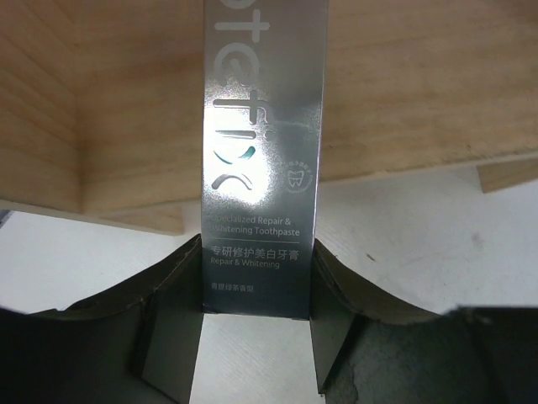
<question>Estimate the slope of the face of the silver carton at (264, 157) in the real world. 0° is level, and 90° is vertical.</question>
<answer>16°</answer>
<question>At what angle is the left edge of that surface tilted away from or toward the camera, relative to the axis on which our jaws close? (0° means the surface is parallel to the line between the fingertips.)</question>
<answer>4° away</answer>
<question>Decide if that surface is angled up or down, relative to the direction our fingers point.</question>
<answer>up</answer>
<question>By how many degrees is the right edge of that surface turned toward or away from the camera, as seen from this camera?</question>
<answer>5° toward</answer>
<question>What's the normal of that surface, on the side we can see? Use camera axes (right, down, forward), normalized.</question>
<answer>[-0.07, 0.12, -0.99]</answer>
